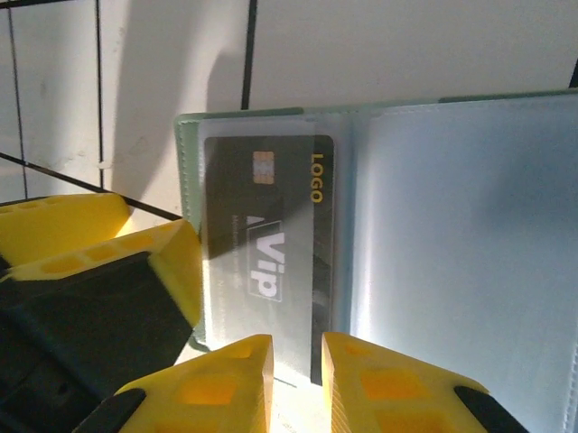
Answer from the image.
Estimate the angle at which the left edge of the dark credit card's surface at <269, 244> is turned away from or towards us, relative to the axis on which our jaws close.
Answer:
32° away from us
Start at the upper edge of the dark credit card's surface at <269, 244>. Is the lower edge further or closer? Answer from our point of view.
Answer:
Further
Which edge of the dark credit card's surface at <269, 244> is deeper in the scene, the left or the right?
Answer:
The left edge
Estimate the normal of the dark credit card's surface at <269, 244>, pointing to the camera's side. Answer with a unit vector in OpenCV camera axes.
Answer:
x=-0.53, y=0.19, z=-0.82
